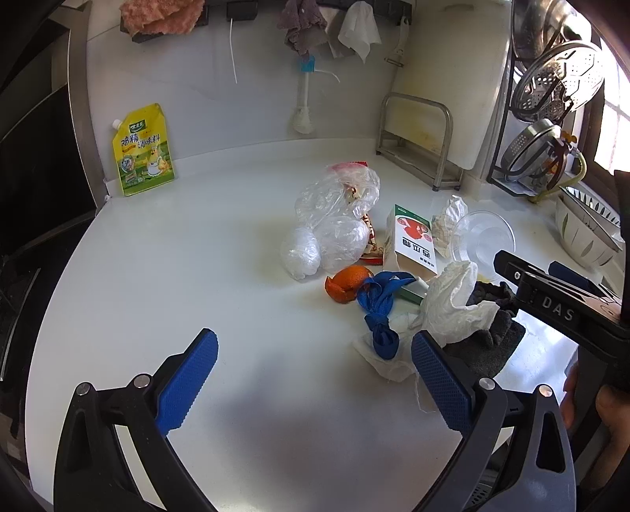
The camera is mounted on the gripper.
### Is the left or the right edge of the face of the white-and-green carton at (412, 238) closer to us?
Left

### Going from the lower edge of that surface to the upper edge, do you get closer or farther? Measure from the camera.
Farther

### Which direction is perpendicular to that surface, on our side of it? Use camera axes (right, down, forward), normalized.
[0.28, -0.68, -0.68]

